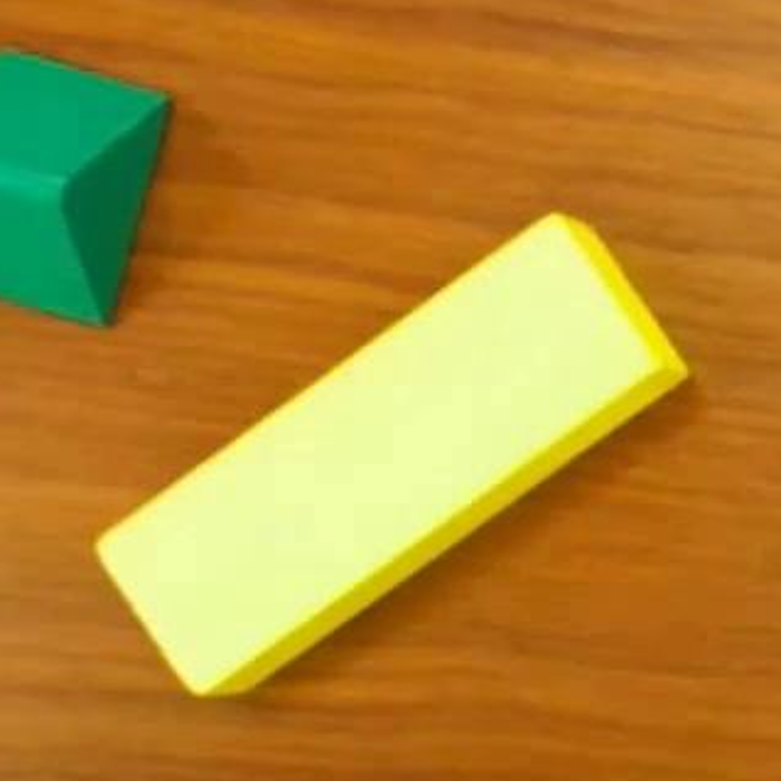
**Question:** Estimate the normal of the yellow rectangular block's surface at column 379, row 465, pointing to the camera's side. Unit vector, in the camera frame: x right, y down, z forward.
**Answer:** [-0.46, -0.07, -0.88]

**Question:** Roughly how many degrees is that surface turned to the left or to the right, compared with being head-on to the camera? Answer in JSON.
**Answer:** {"direction": "left", "degrees": 28}

